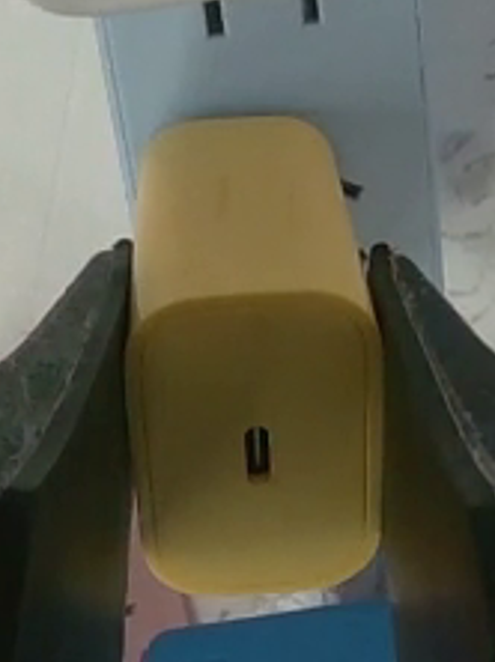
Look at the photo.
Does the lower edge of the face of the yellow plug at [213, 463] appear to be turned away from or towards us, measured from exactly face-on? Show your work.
Normal (right, down, forward): x=0.01, y=0.47, z=-0.88
Result: away from us

